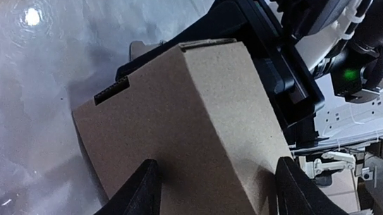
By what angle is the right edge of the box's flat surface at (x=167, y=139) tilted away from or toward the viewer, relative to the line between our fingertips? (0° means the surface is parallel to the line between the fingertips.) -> 29 degrees toward the viewer
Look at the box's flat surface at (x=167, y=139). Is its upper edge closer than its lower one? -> Yes
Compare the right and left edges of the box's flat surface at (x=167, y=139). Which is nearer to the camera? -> The right edge
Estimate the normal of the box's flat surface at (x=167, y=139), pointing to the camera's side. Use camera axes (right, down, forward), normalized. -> (-0.57, 0.19, -0.80)
